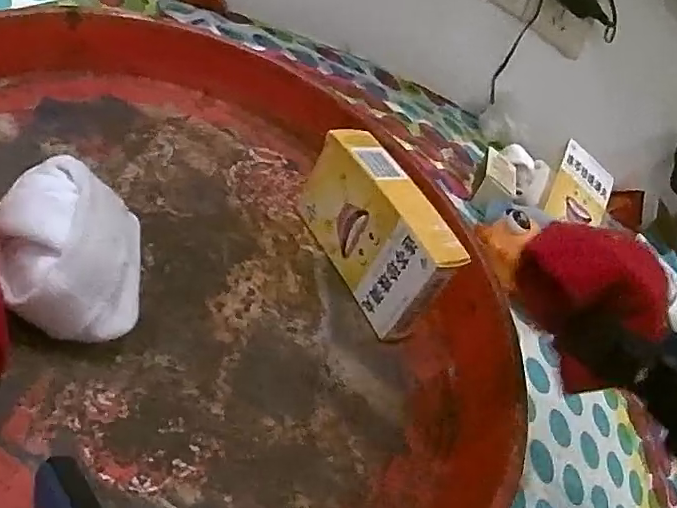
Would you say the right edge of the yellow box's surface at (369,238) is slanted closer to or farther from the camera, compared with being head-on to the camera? closer to the camera
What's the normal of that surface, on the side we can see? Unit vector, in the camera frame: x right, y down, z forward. (-0.69, 0.10, -0.71)
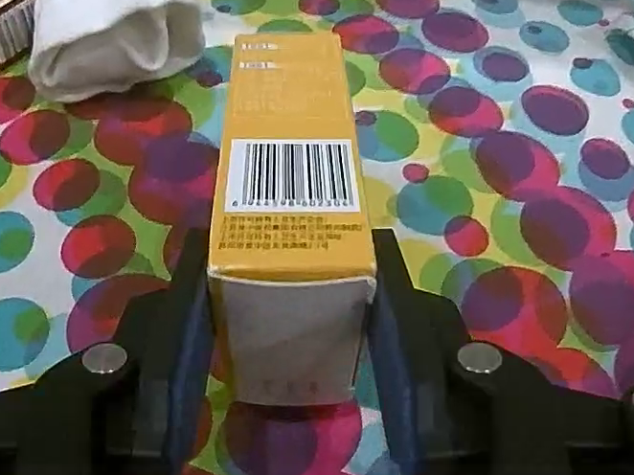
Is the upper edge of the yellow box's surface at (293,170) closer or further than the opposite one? further
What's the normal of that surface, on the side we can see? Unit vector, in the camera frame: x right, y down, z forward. (0.02, -0.65, -0.76)
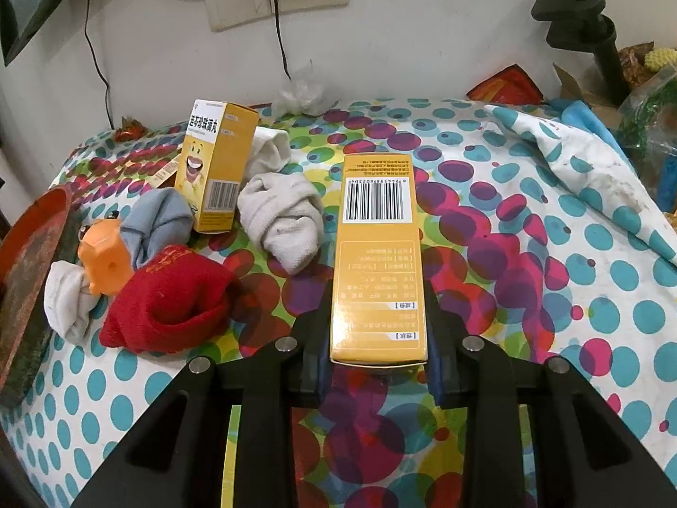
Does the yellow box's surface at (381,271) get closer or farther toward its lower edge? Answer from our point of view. closer
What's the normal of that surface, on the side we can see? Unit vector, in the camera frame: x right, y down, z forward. (-0.13, -0.41, -0.90)
